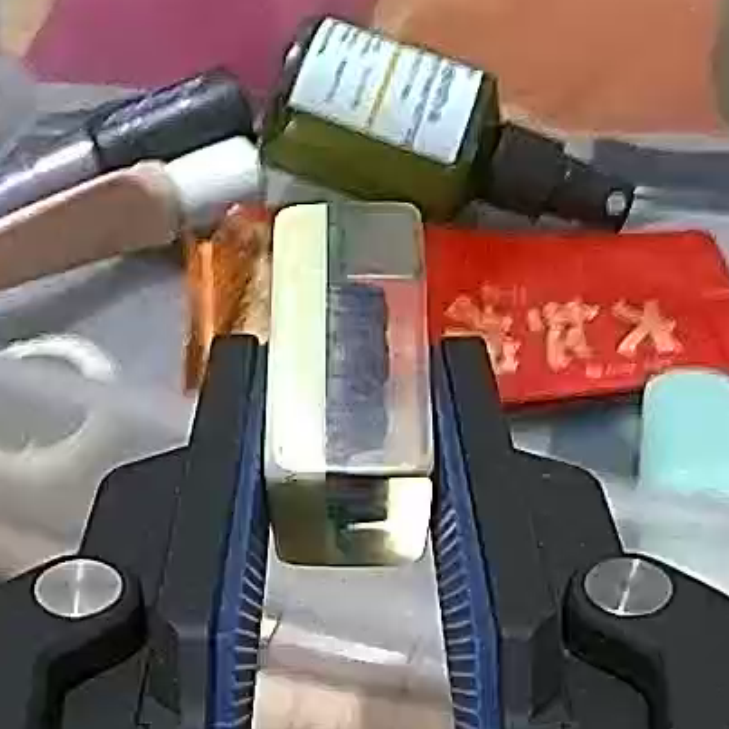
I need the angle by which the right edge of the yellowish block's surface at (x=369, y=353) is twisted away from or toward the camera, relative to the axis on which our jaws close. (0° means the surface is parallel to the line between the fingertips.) Toward by 3 deg
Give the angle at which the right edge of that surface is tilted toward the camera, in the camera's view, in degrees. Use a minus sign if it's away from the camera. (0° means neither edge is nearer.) 1
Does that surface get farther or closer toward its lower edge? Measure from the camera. Closer
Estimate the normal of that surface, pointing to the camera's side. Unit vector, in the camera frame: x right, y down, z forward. (-0.02, -0.58, -0.81)
